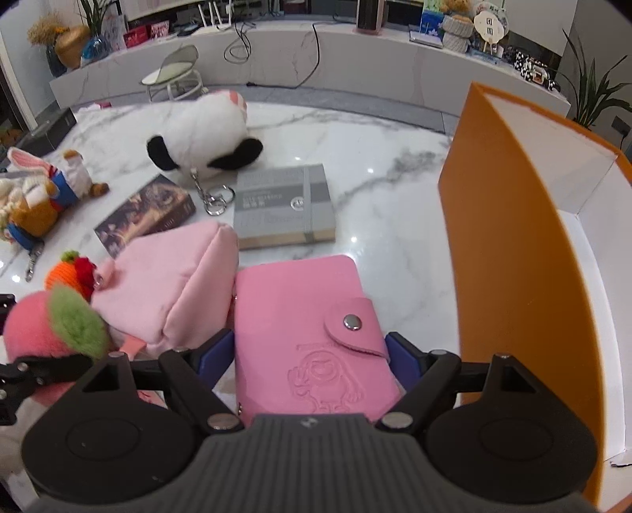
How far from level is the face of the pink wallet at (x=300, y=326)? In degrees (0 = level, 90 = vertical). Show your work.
Normal (right, down, forward): [0.00, -0.76, -0.65]
Up: [0.00, -0.56, -0.83]
Result: 15 degrees

